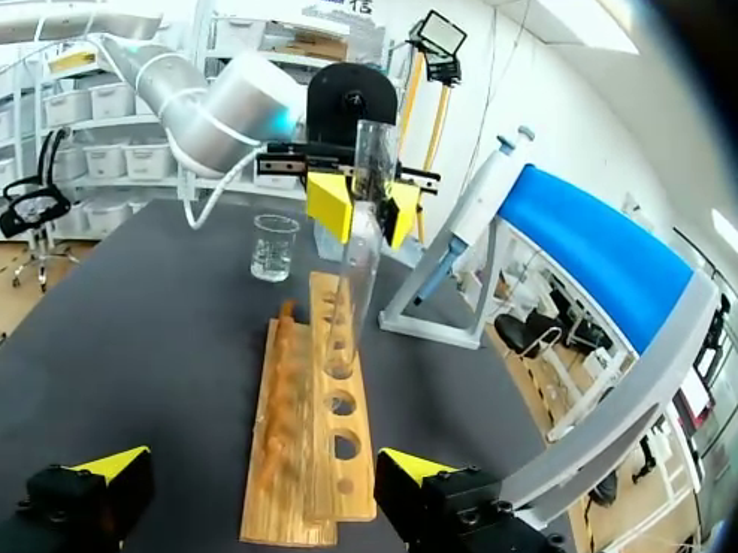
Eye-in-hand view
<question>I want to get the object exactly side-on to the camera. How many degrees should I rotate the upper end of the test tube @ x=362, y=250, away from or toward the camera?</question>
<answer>turn it 26 deg away from the camera</answer>
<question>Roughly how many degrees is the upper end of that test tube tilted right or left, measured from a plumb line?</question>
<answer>6 deg left</answer>
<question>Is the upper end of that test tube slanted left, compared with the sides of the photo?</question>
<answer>no</answer>
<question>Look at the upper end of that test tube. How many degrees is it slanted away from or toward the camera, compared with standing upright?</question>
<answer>1 deg toward the camera</answer>
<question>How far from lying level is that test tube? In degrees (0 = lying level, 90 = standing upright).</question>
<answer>84 deg</answer>
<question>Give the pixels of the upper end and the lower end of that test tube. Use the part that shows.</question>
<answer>x=378, y=122 and x=336, y=378</answer>
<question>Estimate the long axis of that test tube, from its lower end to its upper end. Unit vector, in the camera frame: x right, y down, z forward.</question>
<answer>[0.19, -0.88, -0.44]</answer>
